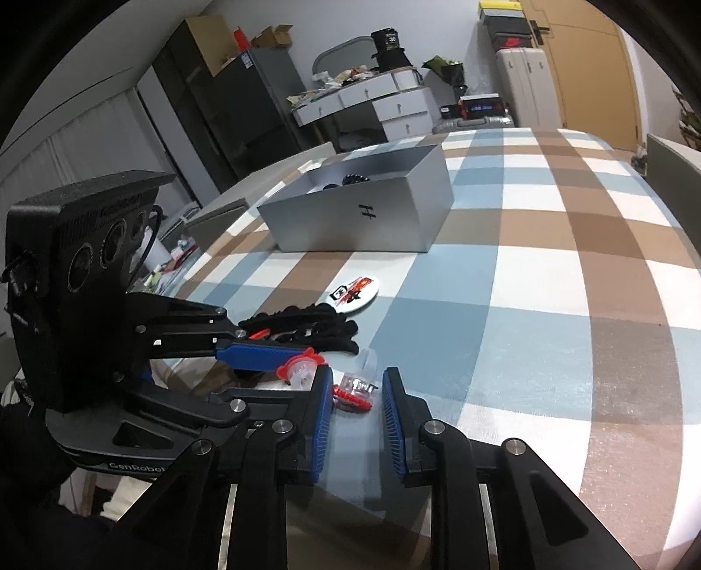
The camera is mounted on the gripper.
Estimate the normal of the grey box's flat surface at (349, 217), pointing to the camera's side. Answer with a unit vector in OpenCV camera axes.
x=-0.50, y=0.66, z=-0.56
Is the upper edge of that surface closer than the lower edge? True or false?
True.
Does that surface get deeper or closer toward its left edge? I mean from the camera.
Deeper.
